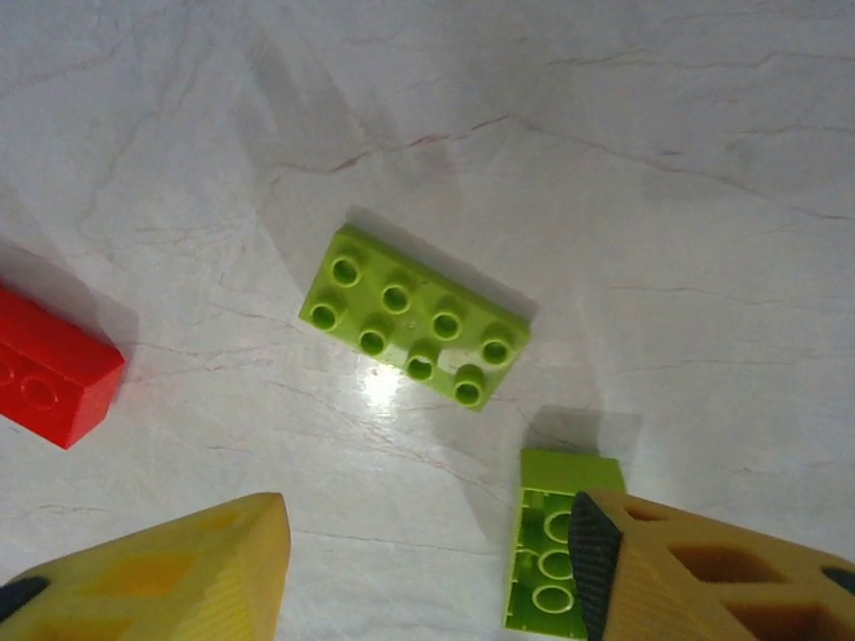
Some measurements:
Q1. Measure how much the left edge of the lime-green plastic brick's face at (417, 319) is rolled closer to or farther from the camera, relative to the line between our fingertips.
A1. 7 degrees farther

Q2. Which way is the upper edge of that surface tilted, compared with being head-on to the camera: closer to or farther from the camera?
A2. closer

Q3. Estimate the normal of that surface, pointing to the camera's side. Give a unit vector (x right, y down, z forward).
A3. x=-0.11, y=0.35, z=-0.93

